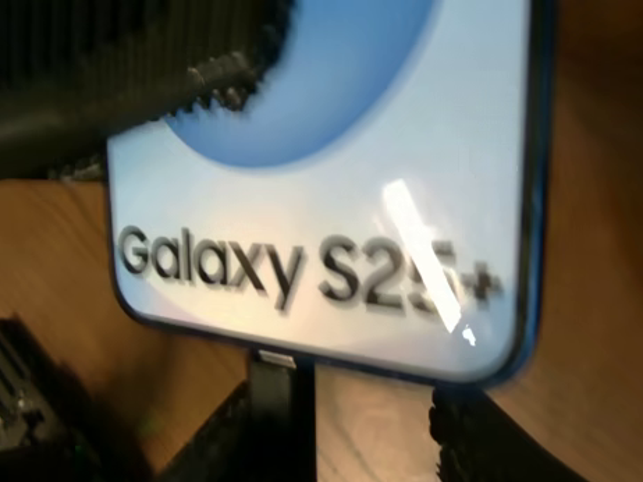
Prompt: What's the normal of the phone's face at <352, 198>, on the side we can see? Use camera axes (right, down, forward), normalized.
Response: [-0.48, 0.07, -0.88]

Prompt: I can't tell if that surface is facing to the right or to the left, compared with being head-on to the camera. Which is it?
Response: To the left

